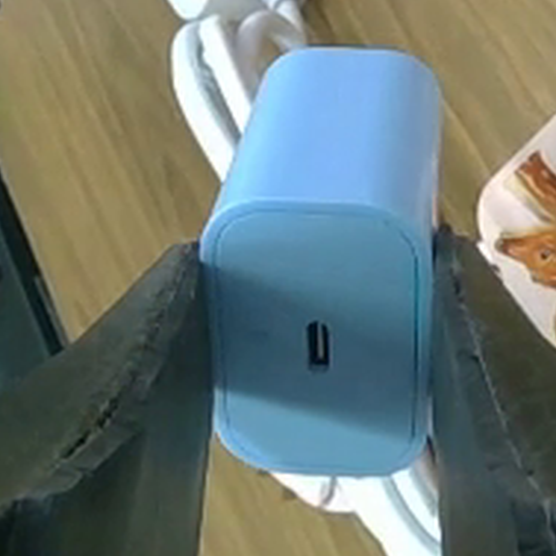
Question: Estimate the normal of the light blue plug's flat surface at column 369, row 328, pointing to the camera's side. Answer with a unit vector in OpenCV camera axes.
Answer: (-0.14, 0.46, -0.88)

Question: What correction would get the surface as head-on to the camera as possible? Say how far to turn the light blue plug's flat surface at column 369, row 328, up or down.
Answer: Turn it up by 30 deg.

